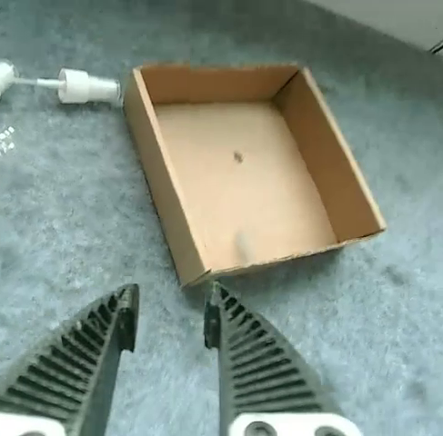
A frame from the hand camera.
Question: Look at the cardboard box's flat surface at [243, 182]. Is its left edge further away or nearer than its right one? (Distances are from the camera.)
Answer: nearer

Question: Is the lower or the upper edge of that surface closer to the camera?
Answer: lower

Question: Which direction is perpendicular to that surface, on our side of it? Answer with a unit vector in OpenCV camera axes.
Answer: (0.42, -0.38, -0.82)

